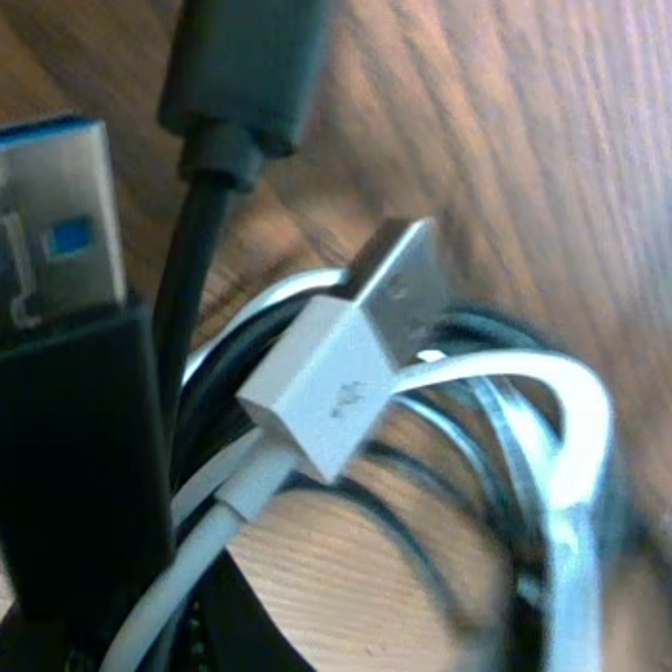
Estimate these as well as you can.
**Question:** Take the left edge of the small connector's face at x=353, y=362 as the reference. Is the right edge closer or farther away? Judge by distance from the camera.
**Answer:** Farther away.

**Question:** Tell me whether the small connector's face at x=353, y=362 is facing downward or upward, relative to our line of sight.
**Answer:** Down.

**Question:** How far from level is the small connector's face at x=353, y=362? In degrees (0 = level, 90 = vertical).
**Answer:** 19 deg.

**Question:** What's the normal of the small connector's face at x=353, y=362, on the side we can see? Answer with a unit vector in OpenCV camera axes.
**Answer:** [0.76, 0.11, -0.64]

